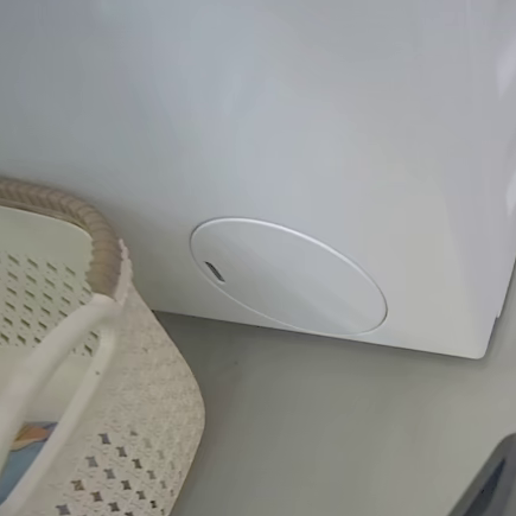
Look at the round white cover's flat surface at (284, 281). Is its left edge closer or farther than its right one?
Farther.
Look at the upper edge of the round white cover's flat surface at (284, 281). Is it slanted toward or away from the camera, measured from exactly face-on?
Toward the camera.
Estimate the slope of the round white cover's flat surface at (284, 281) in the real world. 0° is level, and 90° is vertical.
90°.
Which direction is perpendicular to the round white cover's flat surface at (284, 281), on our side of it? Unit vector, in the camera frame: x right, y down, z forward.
(-0.39, 0.77, -0.50)
